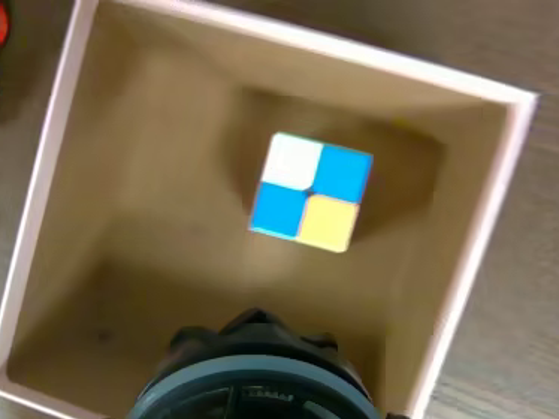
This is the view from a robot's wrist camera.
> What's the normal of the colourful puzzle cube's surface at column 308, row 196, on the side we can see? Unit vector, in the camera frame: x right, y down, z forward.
x=-0.02, y=-0.03, z=-1.00
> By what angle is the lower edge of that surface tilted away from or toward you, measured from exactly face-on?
Toward me by 3 degrees.
